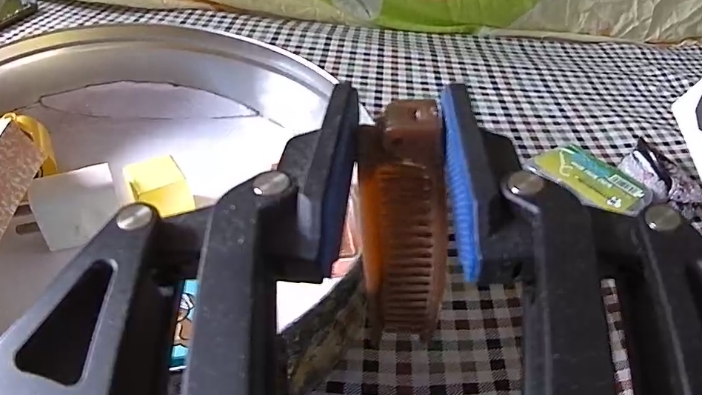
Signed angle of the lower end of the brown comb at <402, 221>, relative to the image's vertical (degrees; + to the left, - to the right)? 0
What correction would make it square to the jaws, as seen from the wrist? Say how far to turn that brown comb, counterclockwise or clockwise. 0 degrees
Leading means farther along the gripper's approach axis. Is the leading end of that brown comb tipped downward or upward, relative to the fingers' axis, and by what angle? 58 degrees up
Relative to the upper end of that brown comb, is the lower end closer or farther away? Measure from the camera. Farther away
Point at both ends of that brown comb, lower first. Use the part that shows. <401, 341> and <403, 100>
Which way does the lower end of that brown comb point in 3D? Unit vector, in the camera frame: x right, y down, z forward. [-0.01, 0.98, 0.19]
